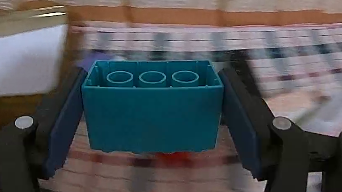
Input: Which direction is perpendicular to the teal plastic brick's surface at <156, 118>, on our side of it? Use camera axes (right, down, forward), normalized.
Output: x=0.05, y=0.52, z=-0.85
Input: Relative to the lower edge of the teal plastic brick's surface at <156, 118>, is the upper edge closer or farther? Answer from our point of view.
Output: closer
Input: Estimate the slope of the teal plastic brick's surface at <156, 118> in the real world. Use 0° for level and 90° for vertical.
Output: 74°
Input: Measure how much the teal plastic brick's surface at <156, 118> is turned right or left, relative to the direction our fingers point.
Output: 1° left
